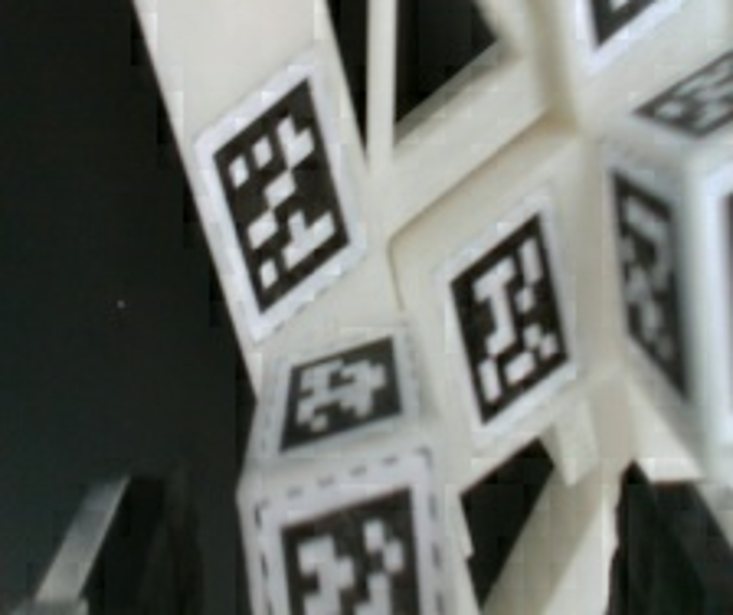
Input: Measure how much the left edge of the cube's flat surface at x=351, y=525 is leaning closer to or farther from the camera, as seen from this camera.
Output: 1 deg closer.
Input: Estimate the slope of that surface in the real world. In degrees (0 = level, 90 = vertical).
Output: 2 deg.
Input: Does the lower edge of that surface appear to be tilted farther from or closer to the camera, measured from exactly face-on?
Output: Farther.
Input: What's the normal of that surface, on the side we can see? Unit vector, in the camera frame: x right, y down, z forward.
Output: x=0.04, y=0.28, z=-0.96
